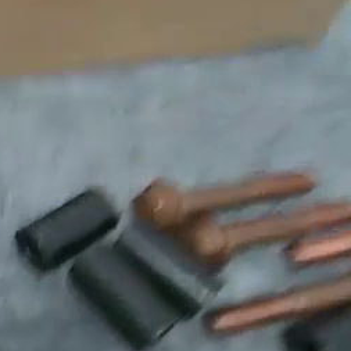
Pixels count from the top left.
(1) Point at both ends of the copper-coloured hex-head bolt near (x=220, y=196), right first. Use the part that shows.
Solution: (x=314, y=179) and (x=134, y=211)
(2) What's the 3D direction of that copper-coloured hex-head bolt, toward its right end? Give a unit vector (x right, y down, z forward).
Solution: (0.74, -0.12, 0.66)
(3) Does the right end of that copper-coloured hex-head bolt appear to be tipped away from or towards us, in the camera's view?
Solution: away from us
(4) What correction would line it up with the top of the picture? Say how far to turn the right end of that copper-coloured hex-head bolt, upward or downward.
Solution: turn it 10 degrees downward
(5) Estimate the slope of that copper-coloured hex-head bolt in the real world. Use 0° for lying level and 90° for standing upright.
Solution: 8 degrees
